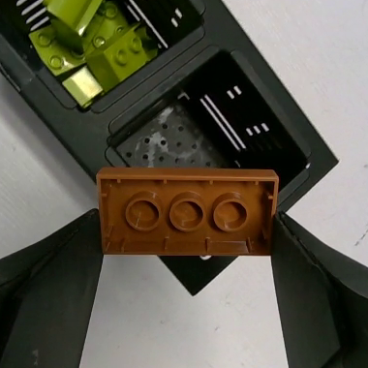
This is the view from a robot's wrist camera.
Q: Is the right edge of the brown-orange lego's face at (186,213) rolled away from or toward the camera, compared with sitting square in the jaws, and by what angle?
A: 2 degrees away from the camera
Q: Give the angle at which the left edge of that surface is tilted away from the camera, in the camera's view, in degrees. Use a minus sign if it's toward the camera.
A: 0
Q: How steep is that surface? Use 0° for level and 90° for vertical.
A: 19 degrees
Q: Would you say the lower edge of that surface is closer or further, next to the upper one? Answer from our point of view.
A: Further
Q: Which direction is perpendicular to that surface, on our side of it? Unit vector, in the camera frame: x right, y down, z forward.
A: (-0.01, 0.27, -0.96)
